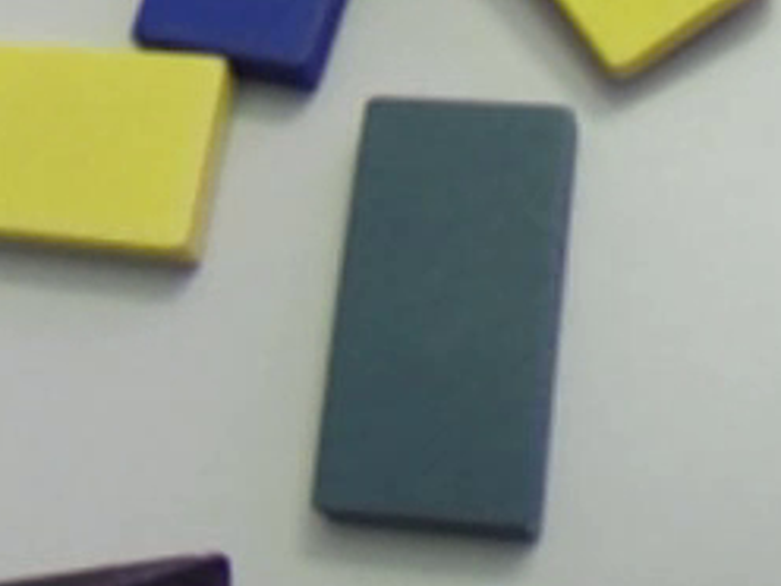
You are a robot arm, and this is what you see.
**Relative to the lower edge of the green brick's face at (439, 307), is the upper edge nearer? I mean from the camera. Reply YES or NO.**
NO

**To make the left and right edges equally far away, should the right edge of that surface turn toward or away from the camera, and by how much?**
turn it 5 deg away from the camera

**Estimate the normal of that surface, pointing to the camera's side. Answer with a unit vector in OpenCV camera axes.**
[-0.12, -0.27, -0.95]

